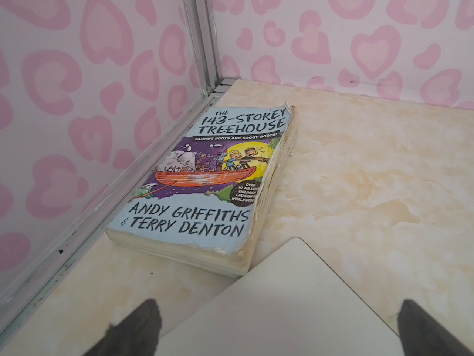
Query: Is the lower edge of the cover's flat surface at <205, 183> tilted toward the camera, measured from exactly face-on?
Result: Yes
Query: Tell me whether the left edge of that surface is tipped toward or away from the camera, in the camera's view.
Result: Away
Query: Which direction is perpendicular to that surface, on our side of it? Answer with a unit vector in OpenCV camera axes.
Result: (-0.22, -0.73, -0.65)
